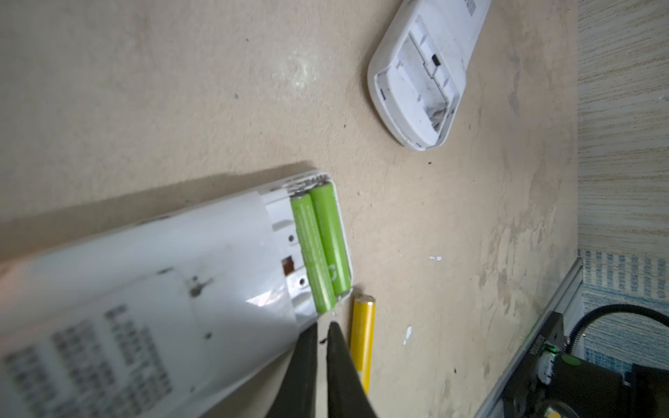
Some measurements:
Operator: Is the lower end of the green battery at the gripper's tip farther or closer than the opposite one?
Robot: Farther
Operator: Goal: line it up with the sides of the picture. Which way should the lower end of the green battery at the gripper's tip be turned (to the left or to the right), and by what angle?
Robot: Turn it 14 degrees left
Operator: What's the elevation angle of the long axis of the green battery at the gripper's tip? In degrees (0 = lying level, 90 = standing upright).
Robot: 5 degrees
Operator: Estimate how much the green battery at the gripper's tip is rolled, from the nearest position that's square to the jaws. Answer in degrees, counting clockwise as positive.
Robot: -15
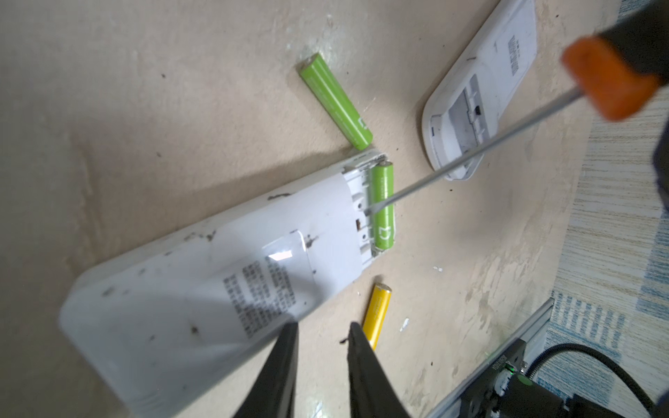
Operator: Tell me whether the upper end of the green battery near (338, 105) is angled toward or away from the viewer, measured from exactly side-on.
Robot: Toward
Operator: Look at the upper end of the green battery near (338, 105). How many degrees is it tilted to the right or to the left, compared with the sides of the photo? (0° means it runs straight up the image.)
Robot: 34 degrees left
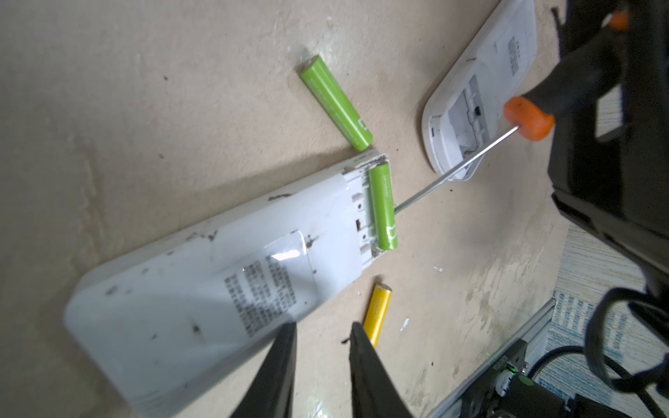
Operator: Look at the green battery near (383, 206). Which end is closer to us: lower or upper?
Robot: Upper
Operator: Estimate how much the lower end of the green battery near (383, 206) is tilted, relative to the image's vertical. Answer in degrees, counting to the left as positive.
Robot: -7
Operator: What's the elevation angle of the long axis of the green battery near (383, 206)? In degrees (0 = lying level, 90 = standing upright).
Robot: 3 degrees
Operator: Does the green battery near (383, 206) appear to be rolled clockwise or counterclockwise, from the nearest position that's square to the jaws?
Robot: CCW
